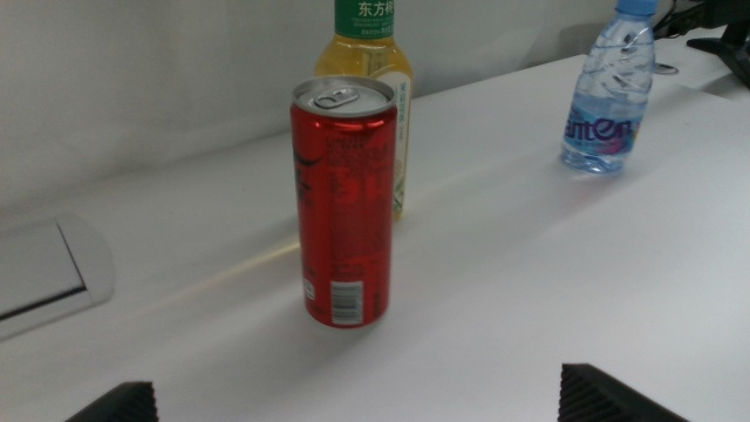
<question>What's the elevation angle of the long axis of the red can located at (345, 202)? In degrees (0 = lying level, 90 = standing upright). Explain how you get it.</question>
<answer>Ends: lower (345, 327); upper (345, 76)
Axis, upper to lower (right, down, forward): [-0.03, 0.81, 0.59]
Up: [0.00, -0.81, -0.59]
Result: 88°</answer>
